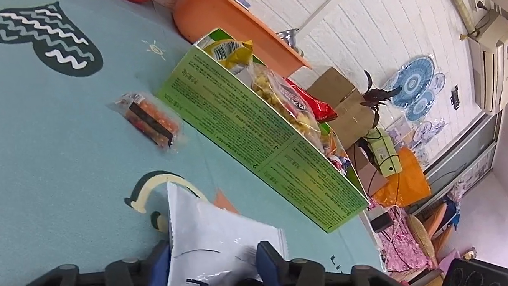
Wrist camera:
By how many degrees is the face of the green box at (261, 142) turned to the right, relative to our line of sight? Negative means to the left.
0
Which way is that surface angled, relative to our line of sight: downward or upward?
down
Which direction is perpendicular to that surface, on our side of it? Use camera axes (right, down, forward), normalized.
(-0.03, 0.48, -0.88)
